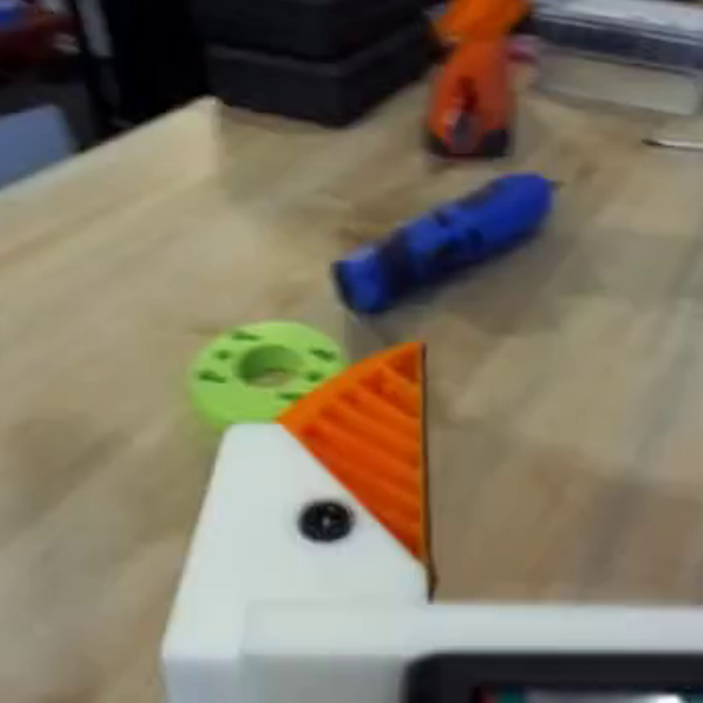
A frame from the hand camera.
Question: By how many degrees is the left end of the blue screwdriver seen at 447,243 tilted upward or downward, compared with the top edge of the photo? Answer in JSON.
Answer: {"direction": "down", "degrees": 27}

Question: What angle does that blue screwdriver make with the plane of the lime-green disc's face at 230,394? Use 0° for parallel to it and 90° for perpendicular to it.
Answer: 1 degree

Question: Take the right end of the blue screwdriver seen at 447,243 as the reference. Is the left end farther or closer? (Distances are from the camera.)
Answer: Closer

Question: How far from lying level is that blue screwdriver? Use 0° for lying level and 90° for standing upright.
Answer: 3 degrees

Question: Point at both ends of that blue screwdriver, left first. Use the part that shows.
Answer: 342,298 and 556,188

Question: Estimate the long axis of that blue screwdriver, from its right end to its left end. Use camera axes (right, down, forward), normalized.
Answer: x=-0.79, y=0.45, z=-0.42

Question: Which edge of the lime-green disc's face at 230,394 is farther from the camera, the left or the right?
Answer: Left

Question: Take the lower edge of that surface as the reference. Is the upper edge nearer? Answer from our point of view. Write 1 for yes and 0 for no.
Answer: 0

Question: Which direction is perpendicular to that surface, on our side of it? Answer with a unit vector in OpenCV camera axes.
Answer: x=-0.07, y=-0.78, z=-0.63

